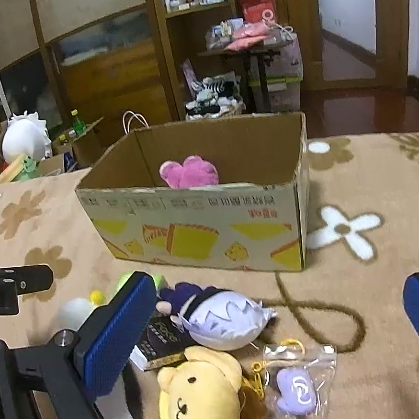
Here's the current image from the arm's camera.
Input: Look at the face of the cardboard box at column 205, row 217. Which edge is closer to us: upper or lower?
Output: upper
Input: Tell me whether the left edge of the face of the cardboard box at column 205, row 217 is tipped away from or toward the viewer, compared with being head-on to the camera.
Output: away
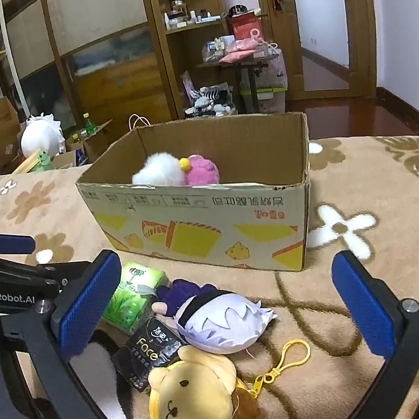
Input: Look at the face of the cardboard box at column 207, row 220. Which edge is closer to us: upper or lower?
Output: upper
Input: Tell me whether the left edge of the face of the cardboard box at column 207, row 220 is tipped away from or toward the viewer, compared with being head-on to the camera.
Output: away
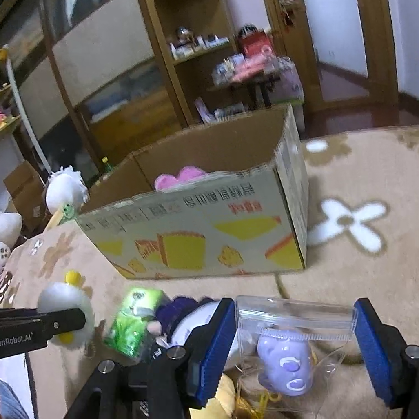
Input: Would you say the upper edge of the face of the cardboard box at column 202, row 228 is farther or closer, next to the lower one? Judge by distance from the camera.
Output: closer
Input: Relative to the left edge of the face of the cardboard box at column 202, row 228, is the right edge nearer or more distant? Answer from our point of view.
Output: nearer
